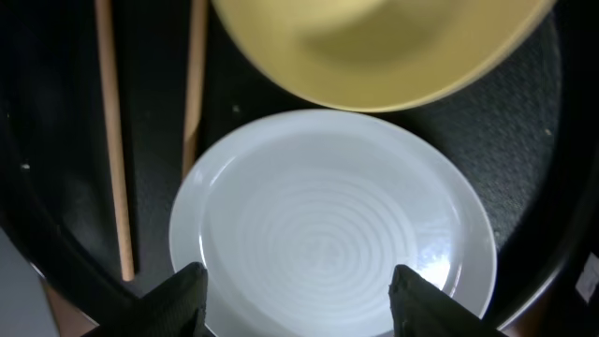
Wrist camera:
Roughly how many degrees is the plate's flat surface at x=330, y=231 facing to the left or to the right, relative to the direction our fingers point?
To the left by 10 deg.
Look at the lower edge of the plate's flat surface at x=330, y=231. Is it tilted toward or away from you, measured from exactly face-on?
Away from me.
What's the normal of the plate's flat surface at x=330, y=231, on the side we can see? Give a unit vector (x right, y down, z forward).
(-0.17, 0.34, -0.93)
